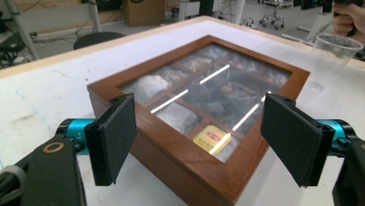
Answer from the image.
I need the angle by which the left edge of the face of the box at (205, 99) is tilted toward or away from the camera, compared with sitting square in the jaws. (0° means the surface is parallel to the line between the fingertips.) Toward the camera by 5 degrees
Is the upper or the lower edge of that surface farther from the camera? The upper edge
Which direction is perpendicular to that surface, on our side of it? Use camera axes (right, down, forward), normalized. [0.09, -0.76, -0.65]
